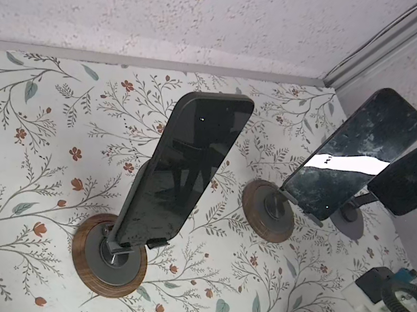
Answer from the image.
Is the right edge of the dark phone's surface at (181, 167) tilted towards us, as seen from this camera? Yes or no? no
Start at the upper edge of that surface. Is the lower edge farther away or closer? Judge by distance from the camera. farther away
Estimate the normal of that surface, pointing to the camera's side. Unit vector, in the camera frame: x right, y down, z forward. x=0.55, y=0.60, z=-0.57
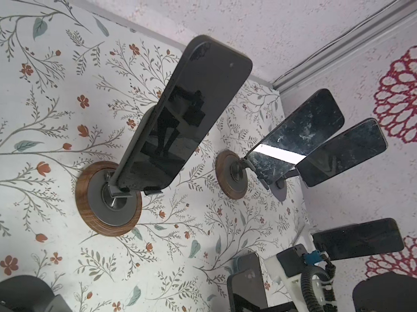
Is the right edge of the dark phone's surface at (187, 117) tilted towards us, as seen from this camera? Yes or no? no
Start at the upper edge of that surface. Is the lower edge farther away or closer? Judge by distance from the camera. farther away
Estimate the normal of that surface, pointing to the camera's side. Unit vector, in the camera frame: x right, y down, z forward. x=0.52, y=0.70, z=-0.49
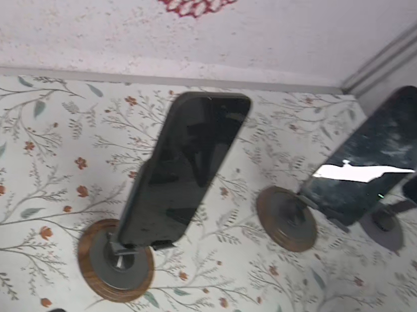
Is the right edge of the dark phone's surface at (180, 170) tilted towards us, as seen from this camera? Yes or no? no
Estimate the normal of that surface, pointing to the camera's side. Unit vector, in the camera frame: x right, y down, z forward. x=0.56, y=0.54, z=-0.63
